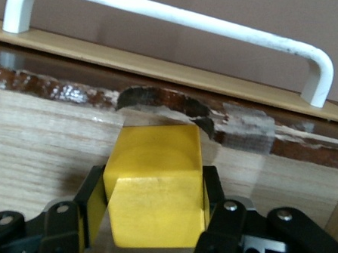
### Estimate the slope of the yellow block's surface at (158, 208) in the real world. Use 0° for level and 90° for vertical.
7°

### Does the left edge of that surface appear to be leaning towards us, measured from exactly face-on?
no

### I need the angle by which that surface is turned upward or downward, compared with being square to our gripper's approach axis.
downward by 11°

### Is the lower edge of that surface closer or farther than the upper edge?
farther

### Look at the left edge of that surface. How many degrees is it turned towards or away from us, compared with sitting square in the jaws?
away from us by 5°

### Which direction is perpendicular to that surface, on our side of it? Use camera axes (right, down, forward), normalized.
(-0.09, 0.47, -0.88)

